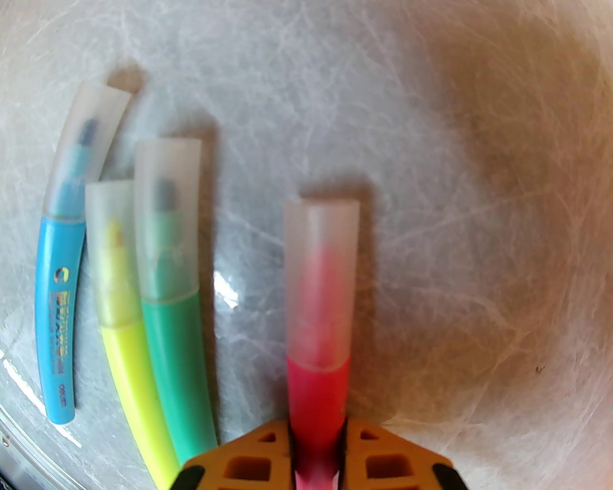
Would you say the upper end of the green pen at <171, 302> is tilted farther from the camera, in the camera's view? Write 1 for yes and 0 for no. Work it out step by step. Ends: upper <170, 138>; lower <199, 462>
Axis, lower to upper (right, down, forward): x=0.05, y=-0.98, z=-0.19
Result: 0
